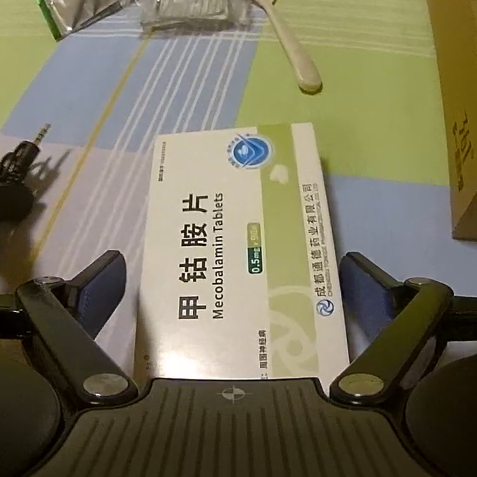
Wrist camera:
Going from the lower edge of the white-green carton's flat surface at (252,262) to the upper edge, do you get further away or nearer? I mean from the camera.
Further away.

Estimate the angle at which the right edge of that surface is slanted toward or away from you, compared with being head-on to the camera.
3° toward.

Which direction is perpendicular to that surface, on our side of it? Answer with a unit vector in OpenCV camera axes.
(-0.07, -0.46, -0.89)

